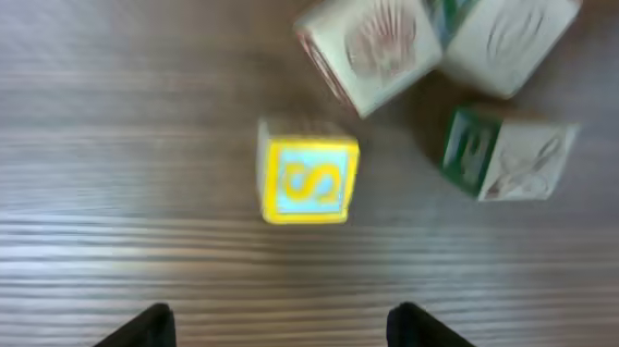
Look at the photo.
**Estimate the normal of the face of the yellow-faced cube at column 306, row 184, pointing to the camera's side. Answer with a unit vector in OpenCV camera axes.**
x=0.14, y=0.41, z=-0.90

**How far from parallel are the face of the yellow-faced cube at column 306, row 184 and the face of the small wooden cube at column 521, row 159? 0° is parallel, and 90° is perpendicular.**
2°

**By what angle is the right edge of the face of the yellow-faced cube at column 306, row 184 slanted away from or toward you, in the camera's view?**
8° away

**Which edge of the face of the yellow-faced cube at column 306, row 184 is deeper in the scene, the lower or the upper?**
Lower

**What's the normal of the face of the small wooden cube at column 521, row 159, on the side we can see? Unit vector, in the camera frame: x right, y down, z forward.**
x=0.17, y=0.41, z=-0.90

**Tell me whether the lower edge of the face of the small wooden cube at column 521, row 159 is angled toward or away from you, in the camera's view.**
Away

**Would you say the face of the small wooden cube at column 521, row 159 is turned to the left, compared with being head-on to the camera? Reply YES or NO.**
NO

